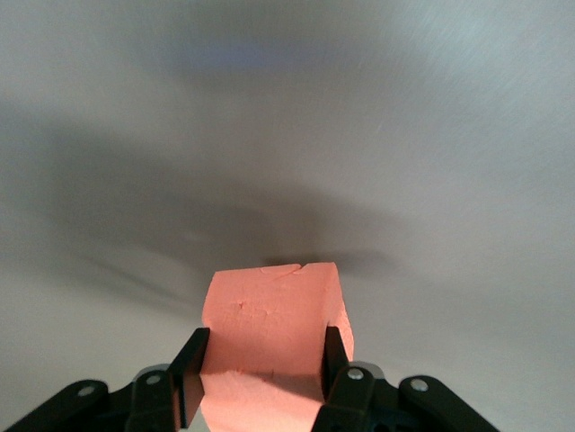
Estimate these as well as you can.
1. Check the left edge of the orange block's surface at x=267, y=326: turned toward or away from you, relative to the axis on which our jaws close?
Away from me
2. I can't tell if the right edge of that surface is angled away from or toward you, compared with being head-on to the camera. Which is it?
Toward me
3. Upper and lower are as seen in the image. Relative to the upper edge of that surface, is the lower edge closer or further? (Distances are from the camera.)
Closer
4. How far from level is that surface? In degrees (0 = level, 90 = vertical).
78°
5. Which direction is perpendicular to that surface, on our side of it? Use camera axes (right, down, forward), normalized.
x=-0.24, y=-0.76, z=-0.61
